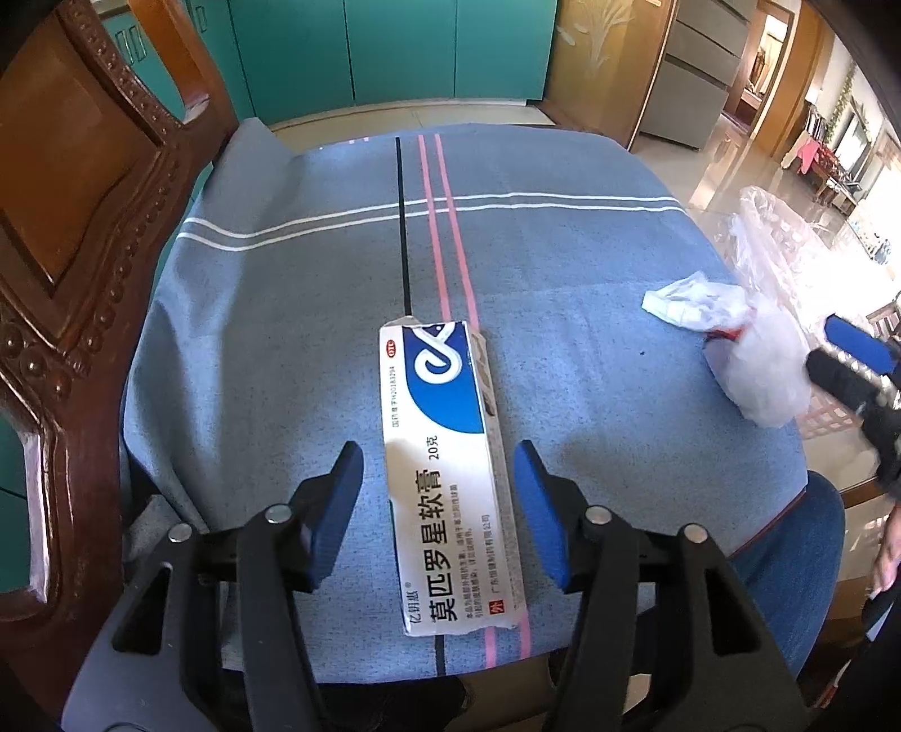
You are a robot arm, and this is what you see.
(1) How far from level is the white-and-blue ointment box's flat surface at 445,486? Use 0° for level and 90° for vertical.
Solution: 2°
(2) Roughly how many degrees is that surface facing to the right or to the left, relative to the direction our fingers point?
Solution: 5° left
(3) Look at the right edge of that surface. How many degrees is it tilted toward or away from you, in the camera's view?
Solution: 1° toward
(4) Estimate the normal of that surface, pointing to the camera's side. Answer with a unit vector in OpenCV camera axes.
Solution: [-0.01, -0.45, -0.89]
